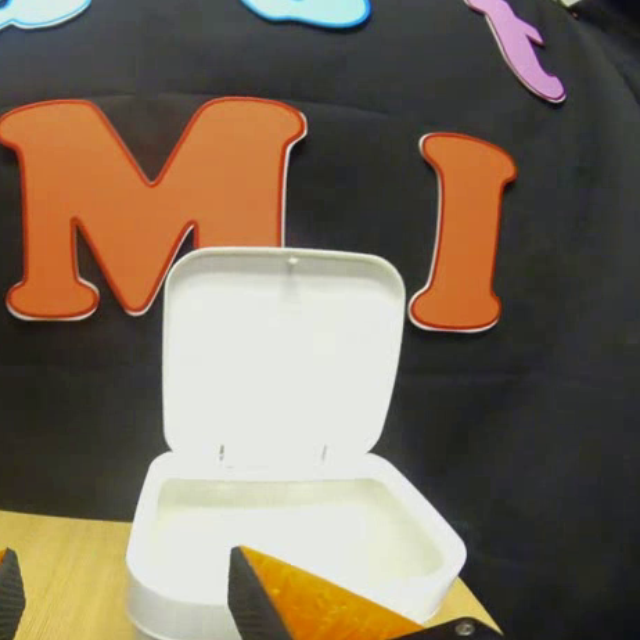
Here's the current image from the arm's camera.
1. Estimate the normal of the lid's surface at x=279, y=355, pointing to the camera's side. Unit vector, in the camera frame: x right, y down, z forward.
[0.29, 0.15, -0.95]
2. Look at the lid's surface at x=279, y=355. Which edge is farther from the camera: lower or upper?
Lower
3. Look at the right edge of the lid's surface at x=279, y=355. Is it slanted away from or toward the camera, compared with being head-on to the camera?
Away
